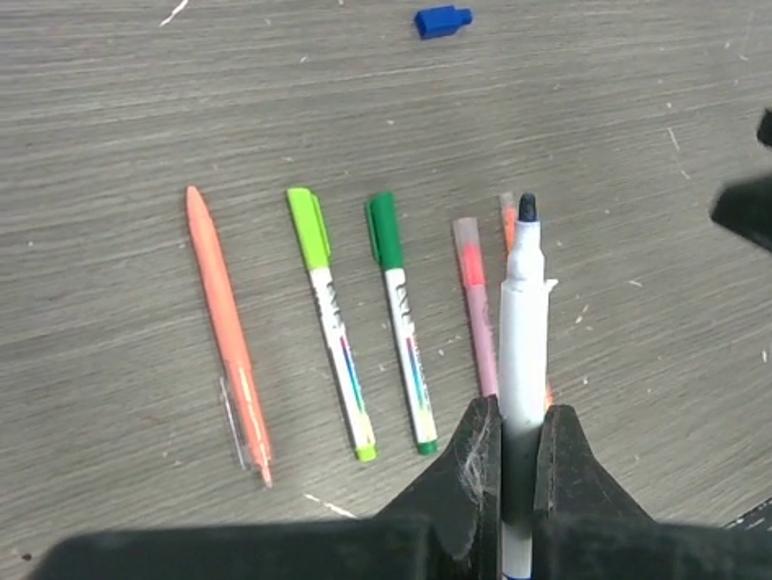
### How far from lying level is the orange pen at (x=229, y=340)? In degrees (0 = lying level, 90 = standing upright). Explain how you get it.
Ends: upper (x=195, y=186); lower (x=263, y=488)
Axis, lower to upper (right, down, forward): [-0.20, -0.97, 0.09]
Up: [0.27, -0.18, -0.95]
Result: 2°

